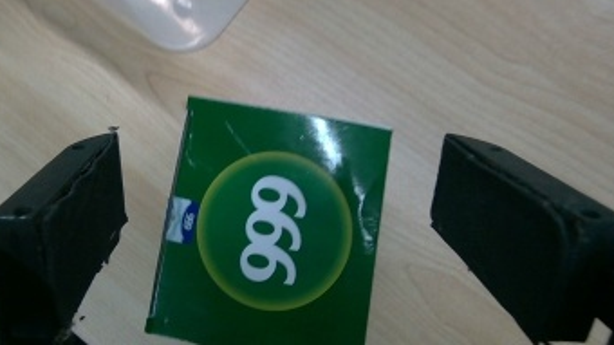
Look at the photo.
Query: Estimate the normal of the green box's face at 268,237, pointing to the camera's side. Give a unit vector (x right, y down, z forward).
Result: (0.13, -0.02, -0.99)
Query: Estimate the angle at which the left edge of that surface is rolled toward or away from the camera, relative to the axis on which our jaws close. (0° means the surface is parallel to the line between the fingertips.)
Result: 2 deg away.
